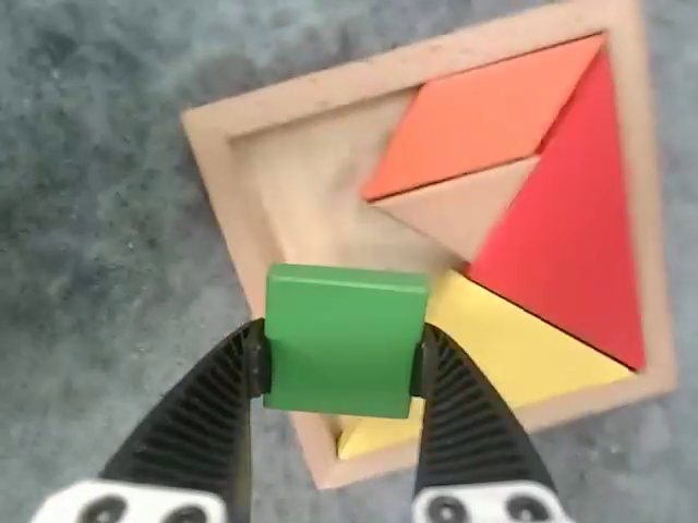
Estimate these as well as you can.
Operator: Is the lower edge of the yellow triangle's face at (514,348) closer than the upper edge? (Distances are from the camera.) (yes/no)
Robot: no
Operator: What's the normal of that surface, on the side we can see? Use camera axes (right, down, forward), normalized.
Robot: (0.05, 0.35, -0.94)
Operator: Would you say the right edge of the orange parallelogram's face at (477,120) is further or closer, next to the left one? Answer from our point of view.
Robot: further
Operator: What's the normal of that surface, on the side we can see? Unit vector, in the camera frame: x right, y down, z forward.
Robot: (0.08, 0.27, -0.96)
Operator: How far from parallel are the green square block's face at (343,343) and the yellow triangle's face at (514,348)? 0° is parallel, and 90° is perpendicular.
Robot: 7°
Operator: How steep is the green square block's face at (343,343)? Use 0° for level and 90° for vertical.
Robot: 9°
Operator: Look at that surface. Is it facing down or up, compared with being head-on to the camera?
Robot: down
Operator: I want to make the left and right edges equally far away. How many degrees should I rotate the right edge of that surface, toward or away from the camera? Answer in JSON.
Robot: {"turn": "away", "degrees": 4}
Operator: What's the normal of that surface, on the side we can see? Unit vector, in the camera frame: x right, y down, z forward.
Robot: (-0.05, 0.27, -0.96)
